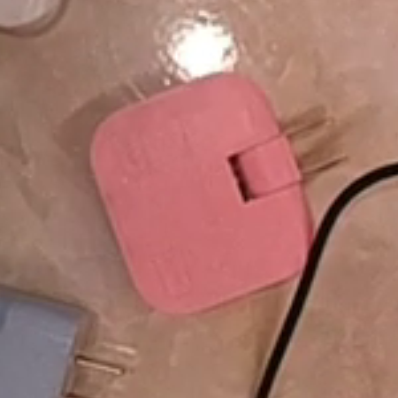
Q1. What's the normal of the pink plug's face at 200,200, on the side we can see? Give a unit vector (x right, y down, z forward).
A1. (-0.08, 0.02, -1.00)

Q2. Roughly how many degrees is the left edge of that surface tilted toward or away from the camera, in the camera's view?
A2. 4° away from the camera.

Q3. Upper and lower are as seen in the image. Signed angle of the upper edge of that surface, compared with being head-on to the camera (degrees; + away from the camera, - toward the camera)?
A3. -1

